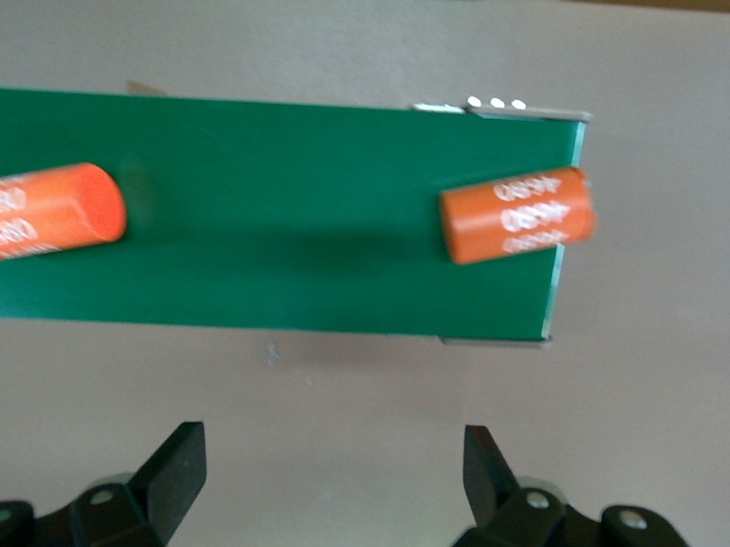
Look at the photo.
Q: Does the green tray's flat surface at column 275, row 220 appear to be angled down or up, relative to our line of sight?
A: down
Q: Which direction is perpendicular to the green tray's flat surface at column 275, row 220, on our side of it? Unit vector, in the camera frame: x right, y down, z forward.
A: x=0.02, y=0.28, z=-0.96
